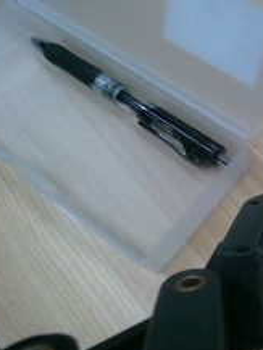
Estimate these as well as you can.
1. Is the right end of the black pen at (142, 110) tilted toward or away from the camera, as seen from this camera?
Toward the camera
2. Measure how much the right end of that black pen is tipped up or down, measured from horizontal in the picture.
Down by 34 deg
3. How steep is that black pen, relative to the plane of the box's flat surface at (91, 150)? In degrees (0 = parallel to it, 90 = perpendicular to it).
3 deg
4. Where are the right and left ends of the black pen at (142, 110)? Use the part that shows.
(225, 166) and (33, 37)
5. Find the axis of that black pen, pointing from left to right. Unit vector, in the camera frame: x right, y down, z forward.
(0.65, 0.52, -0.55)
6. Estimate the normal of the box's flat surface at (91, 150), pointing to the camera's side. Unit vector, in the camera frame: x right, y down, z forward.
(-0.40, -0.45, -0.80)
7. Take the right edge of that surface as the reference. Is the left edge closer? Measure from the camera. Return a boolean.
False
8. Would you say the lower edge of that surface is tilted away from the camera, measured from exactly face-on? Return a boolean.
False
